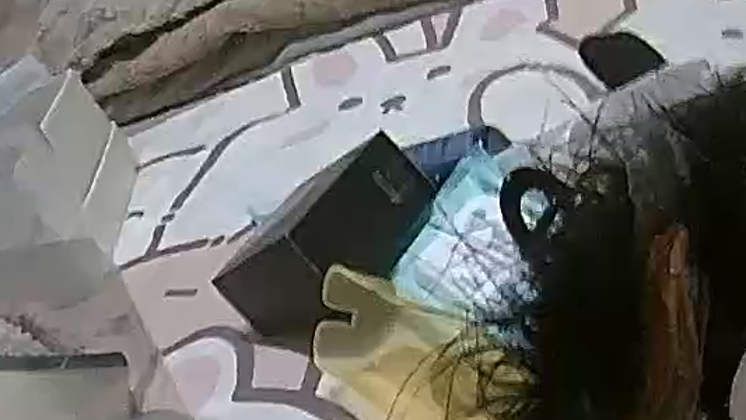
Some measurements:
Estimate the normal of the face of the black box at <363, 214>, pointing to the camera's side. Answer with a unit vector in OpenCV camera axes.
(0.48, -0.35, -0.80)
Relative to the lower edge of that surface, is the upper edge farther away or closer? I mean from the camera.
farther away
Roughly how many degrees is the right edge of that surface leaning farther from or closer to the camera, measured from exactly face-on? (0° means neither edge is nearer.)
farther from the camera by 30°
